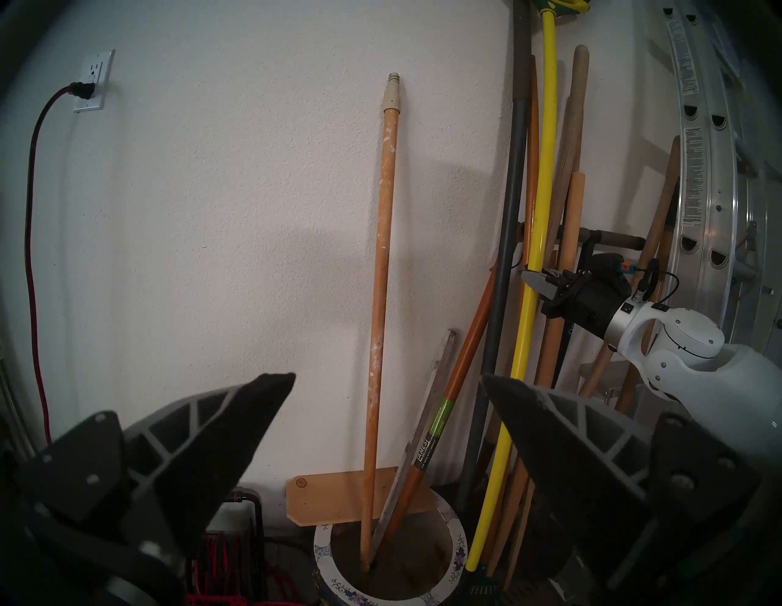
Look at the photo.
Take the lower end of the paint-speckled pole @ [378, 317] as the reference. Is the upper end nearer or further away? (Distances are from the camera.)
nearer

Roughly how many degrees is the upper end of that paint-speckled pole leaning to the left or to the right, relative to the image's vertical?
right by 3 degrees

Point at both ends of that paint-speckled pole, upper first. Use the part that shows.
[394, 73] and [364, 571]

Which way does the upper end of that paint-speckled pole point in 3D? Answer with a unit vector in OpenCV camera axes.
(0.07, -0.98, -0.16)

